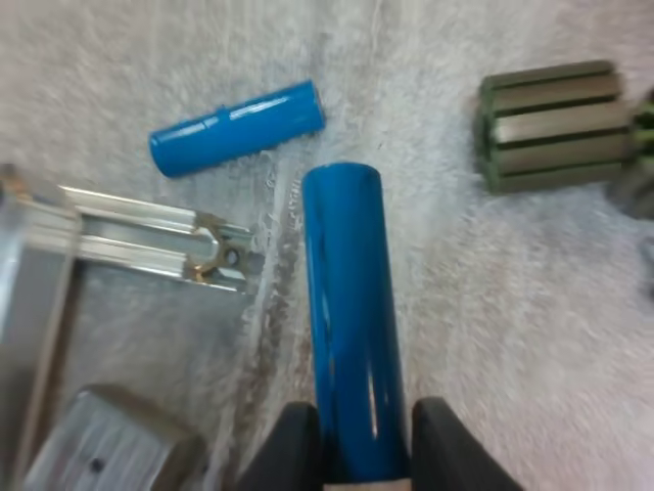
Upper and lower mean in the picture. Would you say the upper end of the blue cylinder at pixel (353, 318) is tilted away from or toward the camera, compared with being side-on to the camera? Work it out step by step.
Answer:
Ends: upper (337, 163); lower (371, 482)
Axis, lower to upper (right, down, forward): [-0.09, -0.94, 0.32]
Result: Away
